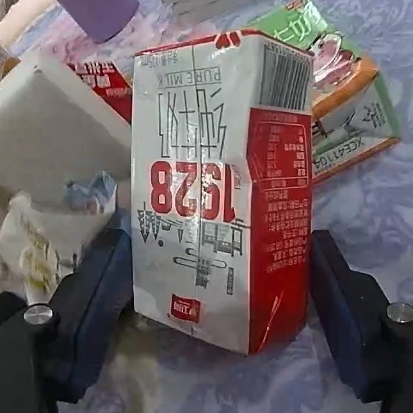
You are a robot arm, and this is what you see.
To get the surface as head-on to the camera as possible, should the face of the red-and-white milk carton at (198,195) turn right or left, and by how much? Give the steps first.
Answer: Normal (right, down, forward): [-0.59, 0.07, -0.81]
Result: Turn it 37 deg right.
